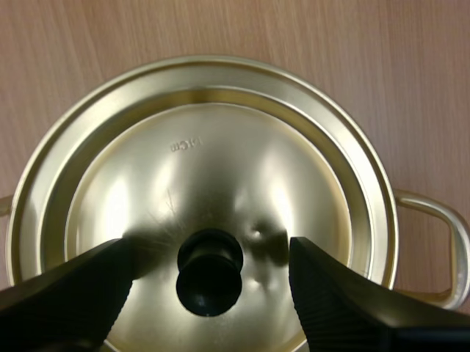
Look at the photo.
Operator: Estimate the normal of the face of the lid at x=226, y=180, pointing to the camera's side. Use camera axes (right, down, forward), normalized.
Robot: x=0.07, y=0.07, z=-0.99
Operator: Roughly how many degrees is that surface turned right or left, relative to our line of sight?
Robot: Right by 2°.
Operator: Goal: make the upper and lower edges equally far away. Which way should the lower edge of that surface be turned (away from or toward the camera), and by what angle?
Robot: Turn it toward the camera by 5°.
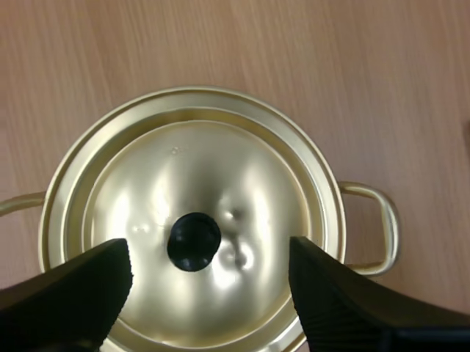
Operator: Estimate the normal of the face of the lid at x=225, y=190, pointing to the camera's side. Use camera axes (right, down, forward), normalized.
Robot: x=0.07, y=-0.06, z=-1.00
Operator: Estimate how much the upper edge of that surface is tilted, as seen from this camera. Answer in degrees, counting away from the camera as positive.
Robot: 1
